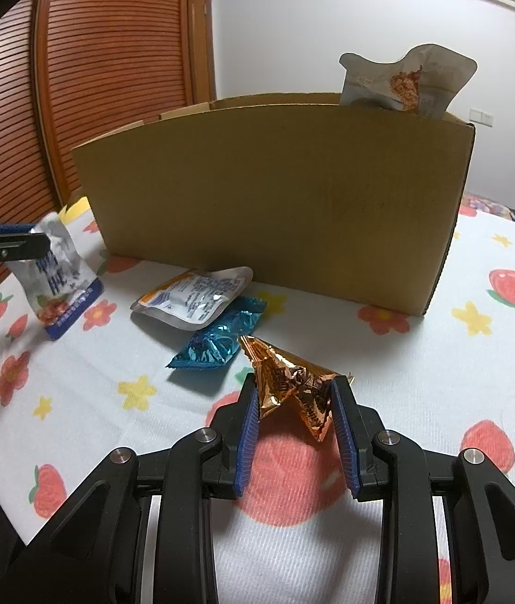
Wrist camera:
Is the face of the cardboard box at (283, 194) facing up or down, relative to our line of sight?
down
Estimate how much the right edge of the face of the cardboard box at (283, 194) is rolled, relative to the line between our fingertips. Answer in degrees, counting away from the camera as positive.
-20
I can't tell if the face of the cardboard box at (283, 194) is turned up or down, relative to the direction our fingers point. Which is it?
down
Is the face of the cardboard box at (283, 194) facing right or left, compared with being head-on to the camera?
left
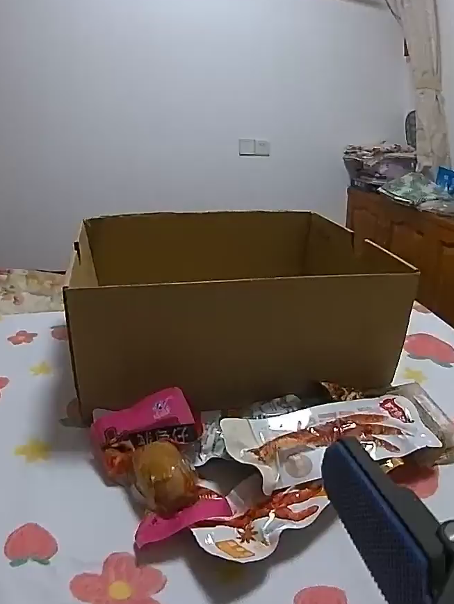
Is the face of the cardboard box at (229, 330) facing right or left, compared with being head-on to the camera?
right
